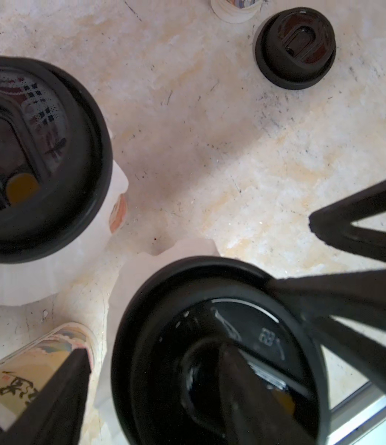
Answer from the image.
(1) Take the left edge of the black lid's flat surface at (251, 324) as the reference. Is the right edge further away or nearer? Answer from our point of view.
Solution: Further away
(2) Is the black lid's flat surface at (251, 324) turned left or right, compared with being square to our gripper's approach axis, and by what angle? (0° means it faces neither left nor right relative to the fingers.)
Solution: Left by 1 deg
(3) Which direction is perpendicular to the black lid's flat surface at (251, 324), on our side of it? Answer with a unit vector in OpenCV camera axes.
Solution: (0.14, -0.12, -0.98)
